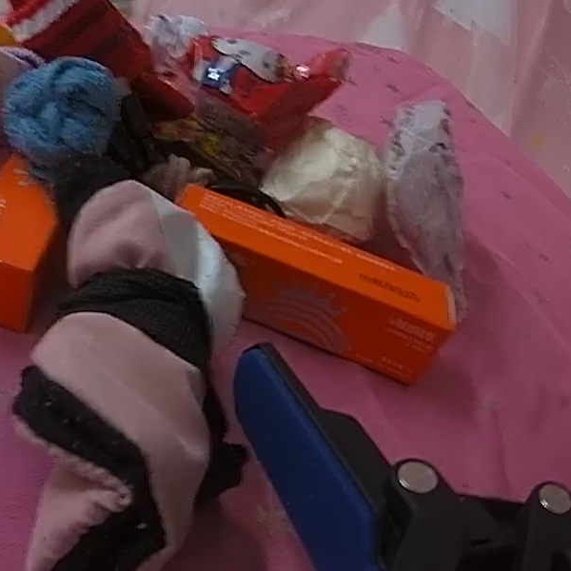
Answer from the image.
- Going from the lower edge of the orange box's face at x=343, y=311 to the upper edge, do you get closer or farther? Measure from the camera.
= Closer.
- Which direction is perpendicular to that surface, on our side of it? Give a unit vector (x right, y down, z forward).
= (-0.12, 0.55, -0.83)
